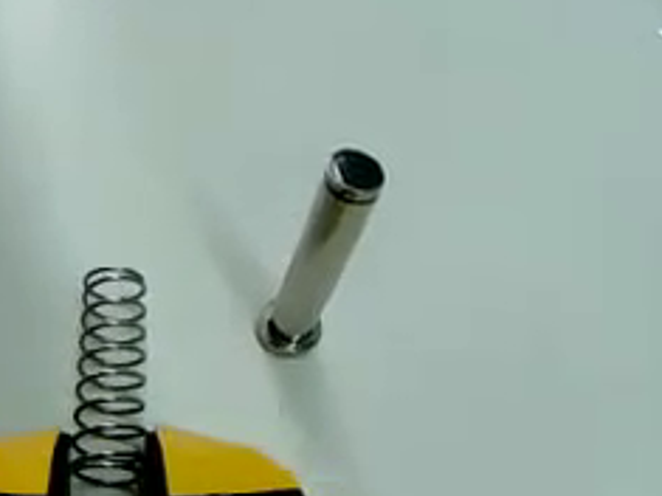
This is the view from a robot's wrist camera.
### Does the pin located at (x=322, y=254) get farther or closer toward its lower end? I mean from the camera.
Farther

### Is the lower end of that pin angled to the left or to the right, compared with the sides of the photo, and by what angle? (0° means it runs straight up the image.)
Left by 24 deg

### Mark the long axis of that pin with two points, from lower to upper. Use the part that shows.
(x=274, y=354) and (x=365, y=152)

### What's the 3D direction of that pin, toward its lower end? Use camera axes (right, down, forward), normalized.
(-0.27, 0.60, 0.75)

